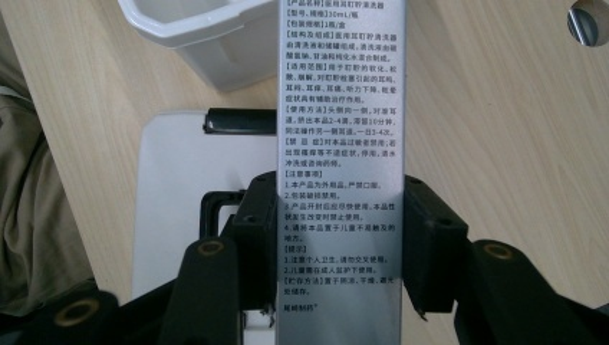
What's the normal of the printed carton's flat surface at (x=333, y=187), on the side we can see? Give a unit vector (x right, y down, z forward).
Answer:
(0.06, -0.03, -1.00)
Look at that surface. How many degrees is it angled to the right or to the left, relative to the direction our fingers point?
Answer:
3° right
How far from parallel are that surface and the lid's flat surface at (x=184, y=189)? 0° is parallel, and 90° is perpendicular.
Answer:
1°
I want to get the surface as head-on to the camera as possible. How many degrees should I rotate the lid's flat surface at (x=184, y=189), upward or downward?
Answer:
0°
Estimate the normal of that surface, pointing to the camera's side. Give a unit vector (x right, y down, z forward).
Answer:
(0.06, -0.04, -1.00)
